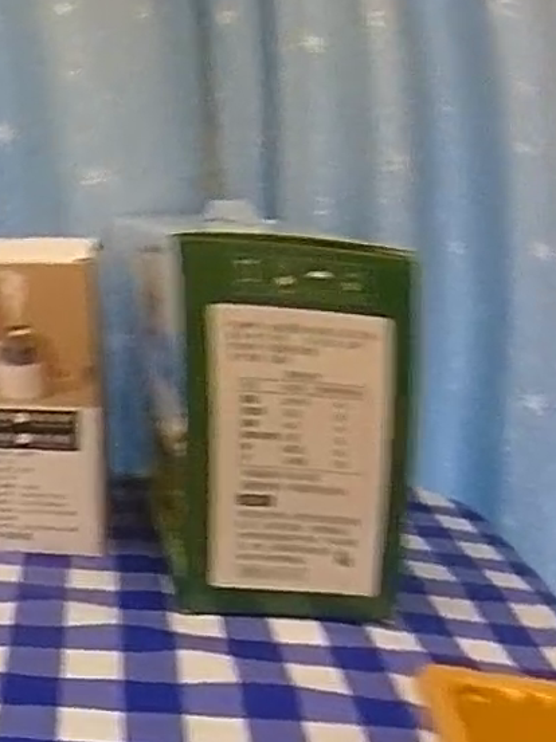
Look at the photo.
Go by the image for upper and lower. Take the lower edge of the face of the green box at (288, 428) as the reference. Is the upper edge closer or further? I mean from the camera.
closer
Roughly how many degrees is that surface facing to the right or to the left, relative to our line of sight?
right by 14°
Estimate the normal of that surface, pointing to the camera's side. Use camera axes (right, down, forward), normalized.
x=0.23, y=0.18, z=-0.96
